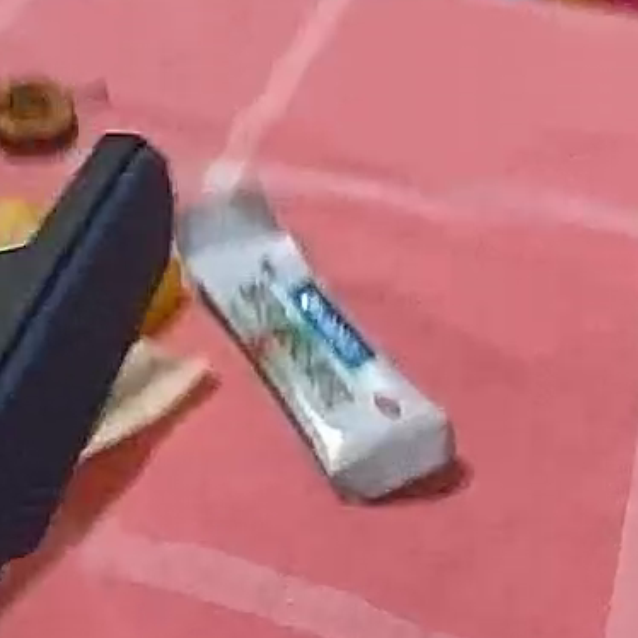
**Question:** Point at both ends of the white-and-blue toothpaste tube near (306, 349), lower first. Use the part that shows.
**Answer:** (421, 494) and (199, 198)

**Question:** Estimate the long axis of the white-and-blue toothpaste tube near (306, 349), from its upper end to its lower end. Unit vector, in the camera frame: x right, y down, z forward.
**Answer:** x=0.44, y=0.59, z=-0.67

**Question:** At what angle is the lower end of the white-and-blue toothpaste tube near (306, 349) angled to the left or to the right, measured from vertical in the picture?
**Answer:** 37° to the right

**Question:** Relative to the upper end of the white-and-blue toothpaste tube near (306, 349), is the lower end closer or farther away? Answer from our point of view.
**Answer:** closer

